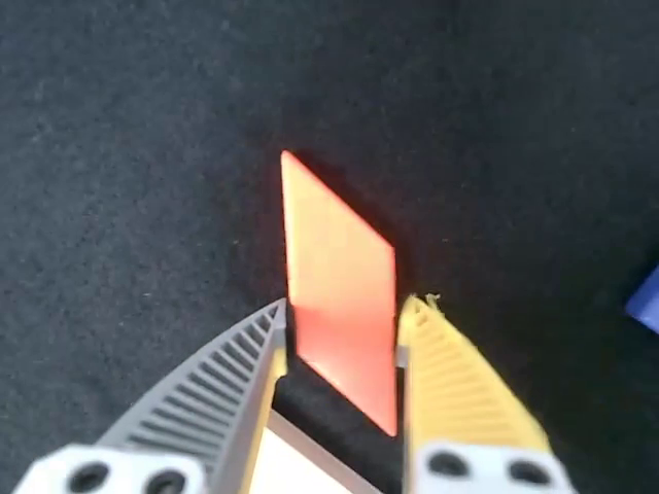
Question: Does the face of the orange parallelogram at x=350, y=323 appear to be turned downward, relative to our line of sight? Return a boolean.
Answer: True

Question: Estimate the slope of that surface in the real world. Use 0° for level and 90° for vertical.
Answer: 2°.

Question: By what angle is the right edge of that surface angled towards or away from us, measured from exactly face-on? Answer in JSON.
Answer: {"direction": "towards", "degrees": 5}

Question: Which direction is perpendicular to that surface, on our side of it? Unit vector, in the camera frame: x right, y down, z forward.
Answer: (-0.12, 0.20, -0.97)

